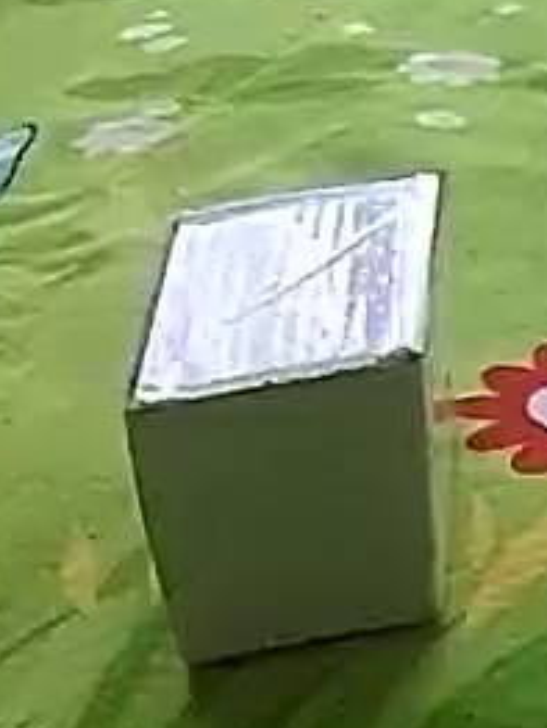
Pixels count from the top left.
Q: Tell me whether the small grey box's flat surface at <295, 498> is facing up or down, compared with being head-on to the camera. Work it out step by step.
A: Normal (right, down, forward): (-0.08, 0.54, -0.84)
Result: down
